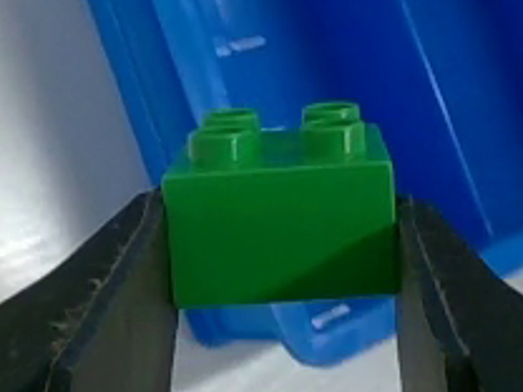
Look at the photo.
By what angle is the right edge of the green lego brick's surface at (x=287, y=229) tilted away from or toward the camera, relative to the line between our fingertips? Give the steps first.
Normal (right, down, forward): [-0.02, 0.21, -0.98]
Line between the fingertips: [1.00, -0.01, -0.07]
Result: 2° away from the camera
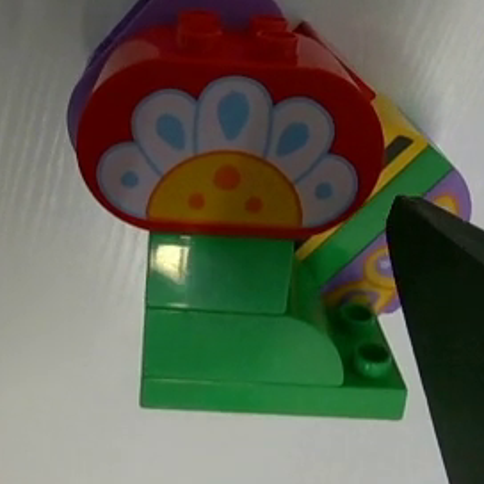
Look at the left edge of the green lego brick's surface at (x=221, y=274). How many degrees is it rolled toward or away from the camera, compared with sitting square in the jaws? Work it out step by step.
Normal (right, down, forward): [0.07, 0.48, -0.88]
Line between the fingertips: [1.00, -0.01, 0.08]
Result: 0°
